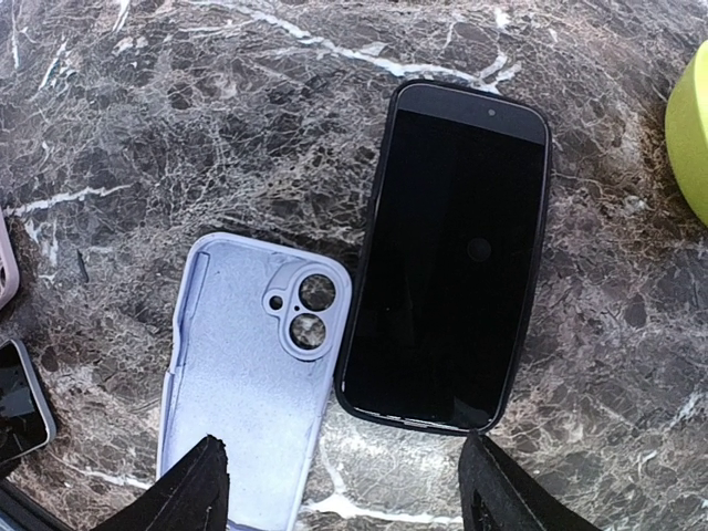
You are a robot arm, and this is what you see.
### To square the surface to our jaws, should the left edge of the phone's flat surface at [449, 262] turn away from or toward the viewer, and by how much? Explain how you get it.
Normal (right, down, forward): x=-0.09, y=-0.02, z=-1.00
Line between the fingertips: x=1.00, y=-0.01, z=0.02
Result: Turn it 6 degrees toward the viewer.

